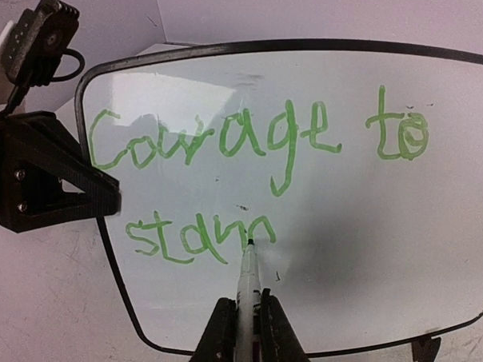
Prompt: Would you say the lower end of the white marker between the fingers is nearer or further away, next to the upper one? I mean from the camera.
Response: Nearer.

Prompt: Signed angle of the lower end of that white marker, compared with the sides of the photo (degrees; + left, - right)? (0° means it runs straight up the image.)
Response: 2

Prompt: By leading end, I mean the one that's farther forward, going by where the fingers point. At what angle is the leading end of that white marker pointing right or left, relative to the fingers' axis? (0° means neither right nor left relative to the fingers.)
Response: Right by 2°.

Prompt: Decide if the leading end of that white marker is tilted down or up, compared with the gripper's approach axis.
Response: Down.

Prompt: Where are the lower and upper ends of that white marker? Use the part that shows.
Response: column 246, row 361 and column 250, row 239

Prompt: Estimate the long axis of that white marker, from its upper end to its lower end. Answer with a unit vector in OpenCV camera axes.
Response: x=-0.04, y=0.18, z=-0.98

